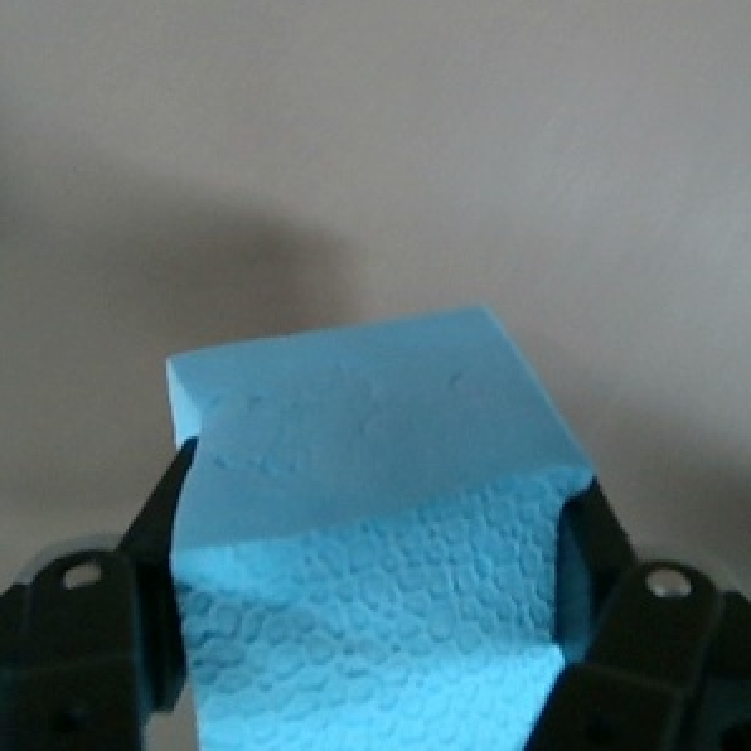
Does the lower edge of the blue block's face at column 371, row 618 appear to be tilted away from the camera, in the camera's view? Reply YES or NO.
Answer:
YES
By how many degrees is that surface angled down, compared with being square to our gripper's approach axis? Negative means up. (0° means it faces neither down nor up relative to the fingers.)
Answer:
5
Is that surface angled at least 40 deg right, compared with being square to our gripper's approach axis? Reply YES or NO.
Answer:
NO
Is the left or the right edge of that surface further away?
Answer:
Right.
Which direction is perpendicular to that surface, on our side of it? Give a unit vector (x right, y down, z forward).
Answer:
[0.26, 0.36, -0.90]
